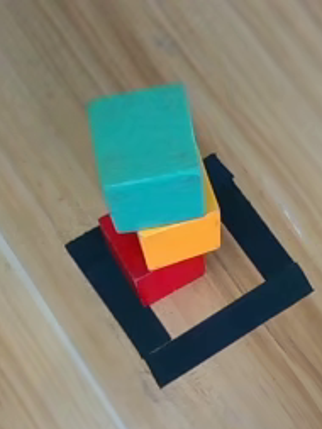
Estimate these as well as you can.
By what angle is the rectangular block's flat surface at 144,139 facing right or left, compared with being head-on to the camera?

left by 9°

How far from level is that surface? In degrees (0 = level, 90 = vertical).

2°

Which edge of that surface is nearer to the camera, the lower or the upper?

lower

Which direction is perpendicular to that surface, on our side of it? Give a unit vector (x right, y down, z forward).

[-0.12, -0.41, -0.90]

